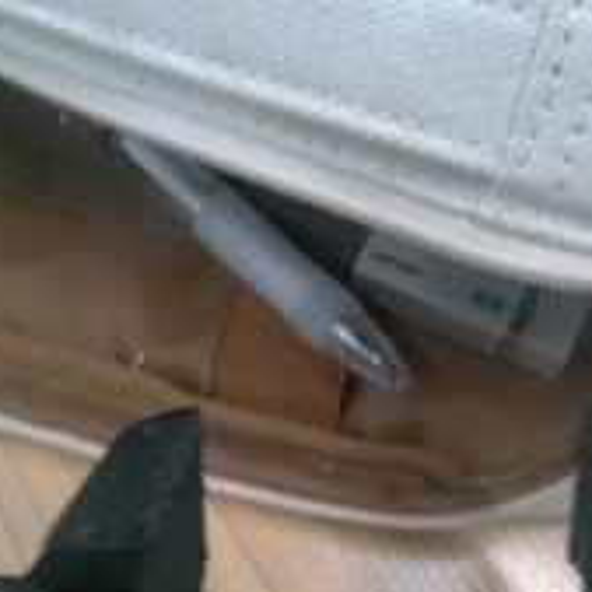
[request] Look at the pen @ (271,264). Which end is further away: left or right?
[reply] left
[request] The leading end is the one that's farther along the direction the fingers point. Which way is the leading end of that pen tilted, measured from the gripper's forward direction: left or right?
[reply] left
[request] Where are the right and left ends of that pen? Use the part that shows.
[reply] (407,388) and (124,129)
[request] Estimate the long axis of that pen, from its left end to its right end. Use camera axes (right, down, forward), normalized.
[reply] x=0.66, y=0.60, z=-0.44
